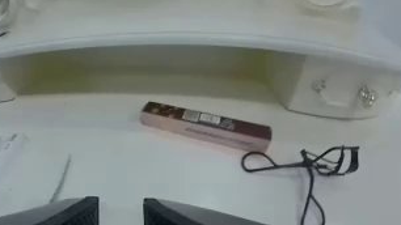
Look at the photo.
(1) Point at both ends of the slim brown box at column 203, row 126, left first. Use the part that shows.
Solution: column 141, row 110 and column 271, row 142
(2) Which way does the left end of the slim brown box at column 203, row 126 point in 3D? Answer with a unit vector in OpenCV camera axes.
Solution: (-0.97, -0.22, 0.09)
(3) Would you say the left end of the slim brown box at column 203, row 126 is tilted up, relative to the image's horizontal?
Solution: yes
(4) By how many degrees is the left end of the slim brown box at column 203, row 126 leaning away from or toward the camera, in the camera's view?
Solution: 4 deg away from the camera
